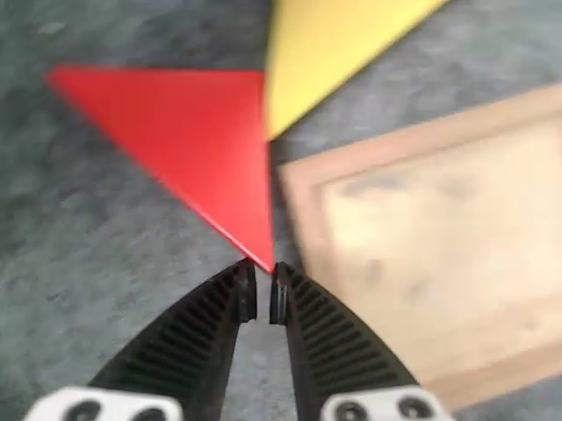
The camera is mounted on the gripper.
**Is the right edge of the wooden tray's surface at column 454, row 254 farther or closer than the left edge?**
Farther

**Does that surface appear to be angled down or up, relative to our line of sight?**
Down

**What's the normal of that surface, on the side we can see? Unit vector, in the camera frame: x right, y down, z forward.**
x=0.11, y=0.22, z=-0.97

